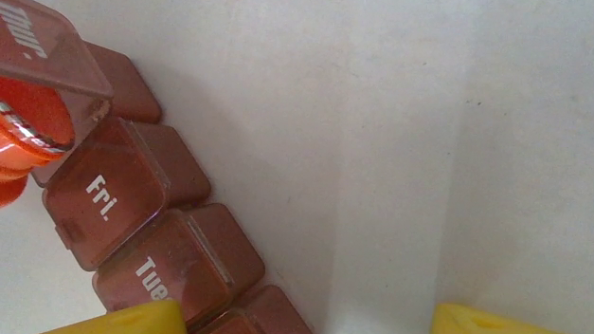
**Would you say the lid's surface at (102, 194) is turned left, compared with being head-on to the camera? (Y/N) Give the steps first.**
Normal (right, down, forward): (-0.31, 0.02, -0.95)
Result: Y

